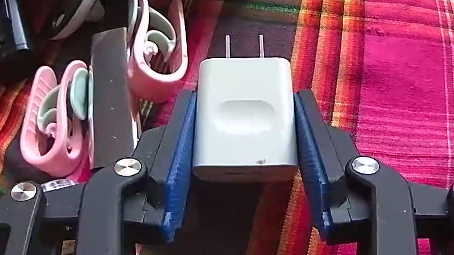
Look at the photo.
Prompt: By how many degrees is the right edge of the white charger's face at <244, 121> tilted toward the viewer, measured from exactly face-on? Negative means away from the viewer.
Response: 1

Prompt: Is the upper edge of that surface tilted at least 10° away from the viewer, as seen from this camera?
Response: yep

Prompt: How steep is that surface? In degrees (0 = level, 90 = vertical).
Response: 3°

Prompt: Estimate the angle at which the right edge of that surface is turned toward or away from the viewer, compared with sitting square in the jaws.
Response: toward the viewer by 2°

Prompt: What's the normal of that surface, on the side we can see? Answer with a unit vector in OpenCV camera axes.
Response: x=-0.06, y=-0.34, z=-0.94

